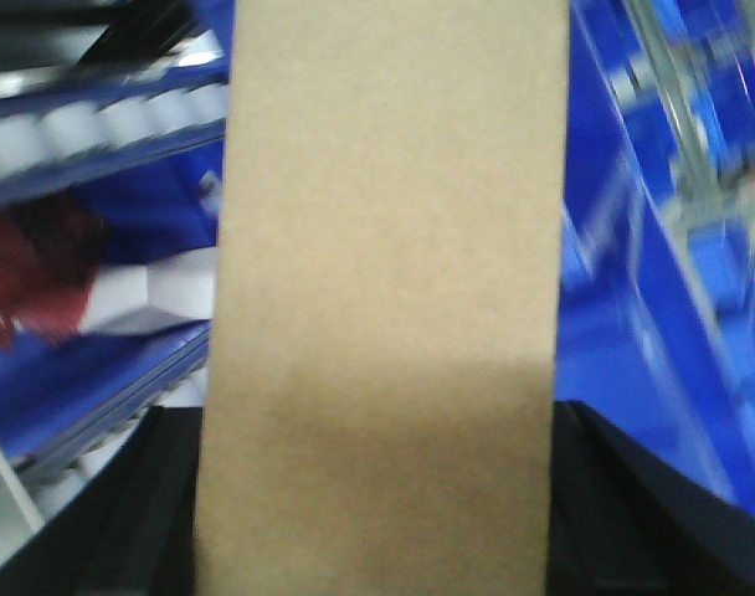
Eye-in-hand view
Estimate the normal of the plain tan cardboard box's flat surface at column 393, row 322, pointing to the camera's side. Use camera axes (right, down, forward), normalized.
[-0.05, -0.07, -1.00]

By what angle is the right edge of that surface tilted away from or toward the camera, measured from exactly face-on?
toward by 2°

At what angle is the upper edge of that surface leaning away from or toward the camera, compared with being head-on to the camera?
away by 2°

